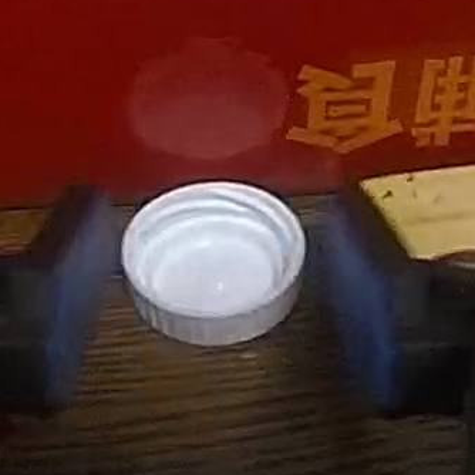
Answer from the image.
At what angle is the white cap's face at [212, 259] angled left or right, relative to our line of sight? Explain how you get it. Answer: Normal (right, down, forward): (0.00, -0.60, -0.80)
Result: Left by 1°
